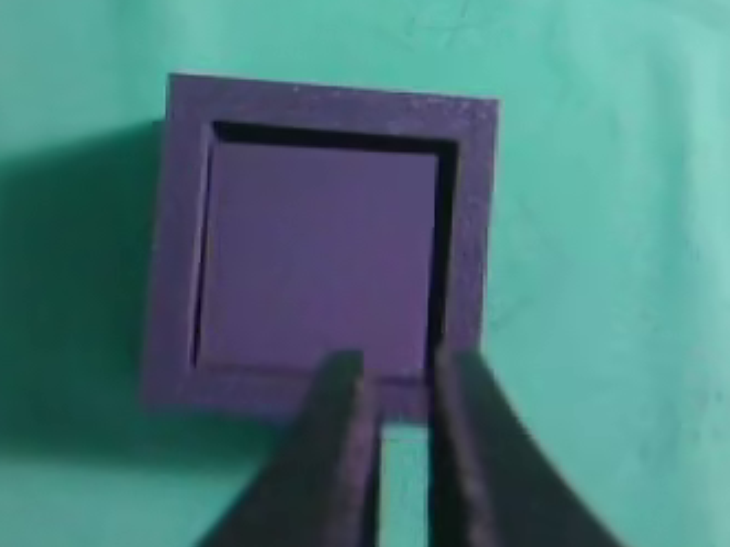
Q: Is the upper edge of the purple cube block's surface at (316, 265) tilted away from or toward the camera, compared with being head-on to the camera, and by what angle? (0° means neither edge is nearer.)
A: toward by 4 degrees
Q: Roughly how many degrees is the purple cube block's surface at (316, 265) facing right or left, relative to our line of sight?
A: left by 6 degrees
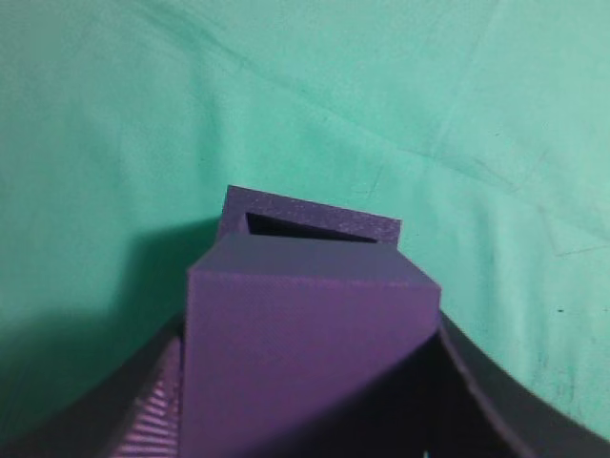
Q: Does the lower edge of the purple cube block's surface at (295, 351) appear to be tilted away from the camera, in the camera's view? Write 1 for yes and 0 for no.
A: 1
